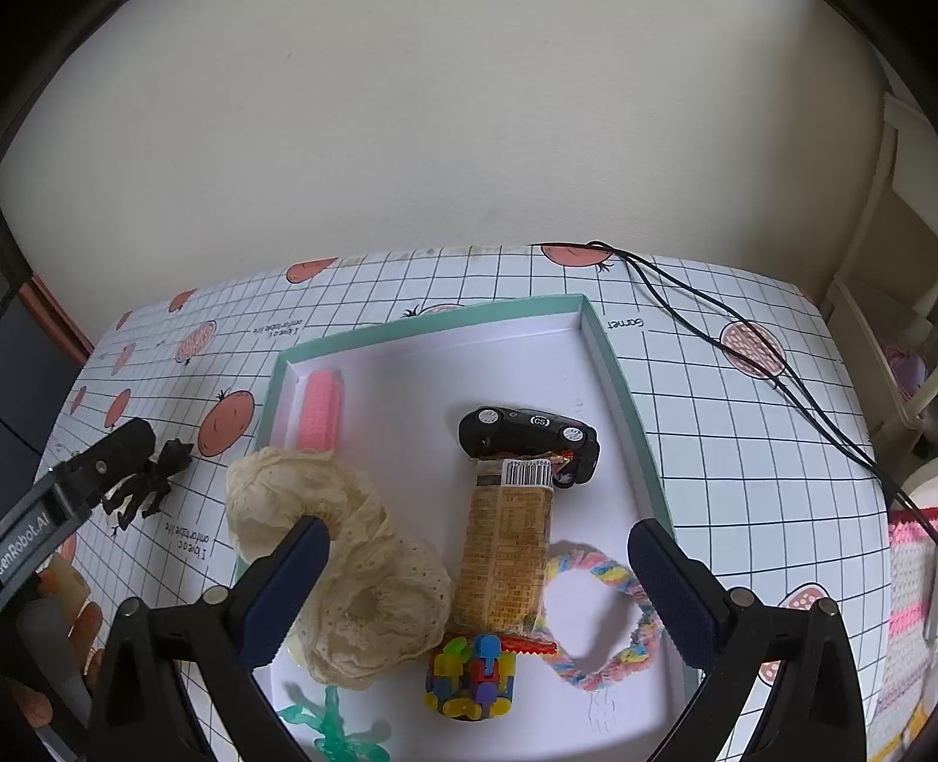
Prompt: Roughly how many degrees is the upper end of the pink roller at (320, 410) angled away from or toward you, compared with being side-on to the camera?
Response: away from me by 35°

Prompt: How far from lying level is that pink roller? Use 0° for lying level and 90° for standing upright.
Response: 1°

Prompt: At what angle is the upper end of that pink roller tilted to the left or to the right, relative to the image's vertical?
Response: to the right by 7°

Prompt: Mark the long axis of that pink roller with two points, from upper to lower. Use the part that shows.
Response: (326, 369) and (316, 451)

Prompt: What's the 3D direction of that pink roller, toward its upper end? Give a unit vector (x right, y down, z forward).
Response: (-0.13, -0.77, 0.63)

